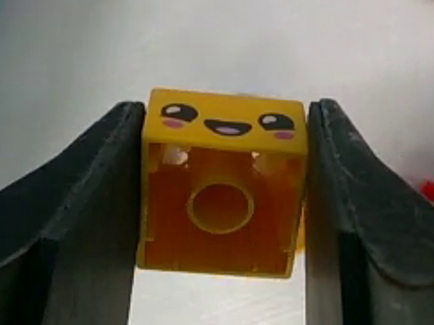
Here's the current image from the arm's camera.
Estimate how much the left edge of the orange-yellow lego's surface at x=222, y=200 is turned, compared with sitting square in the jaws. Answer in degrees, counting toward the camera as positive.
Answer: 0
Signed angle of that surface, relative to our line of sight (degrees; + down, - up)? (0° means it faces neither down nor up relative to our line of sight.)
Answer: 33
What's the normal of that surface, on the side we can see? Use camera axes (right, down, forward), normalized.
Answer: x=-0.04, y=0.50, z=-0.87
